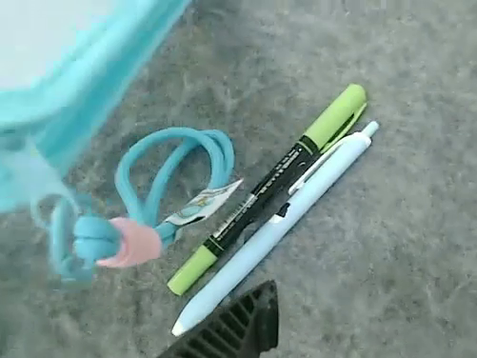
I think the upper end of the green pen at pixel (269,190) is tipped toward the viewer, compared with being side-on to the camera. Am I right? No.
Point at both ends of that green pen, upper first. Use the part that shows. (365,90) and (171,290)
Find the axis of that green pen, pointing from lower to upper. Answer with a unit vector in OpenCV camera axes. (0.70, -0.71, 0.11)
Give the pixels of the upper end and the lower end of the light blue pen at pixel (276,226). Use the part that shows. (374,121) and (174,335)
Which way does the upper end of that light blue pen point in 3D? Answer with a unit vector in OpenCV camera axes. (0.69, -0.72, 0.10)
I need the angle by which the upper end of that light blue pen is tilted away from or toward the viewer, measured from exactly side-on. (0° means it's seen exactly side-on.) 5 deg away.
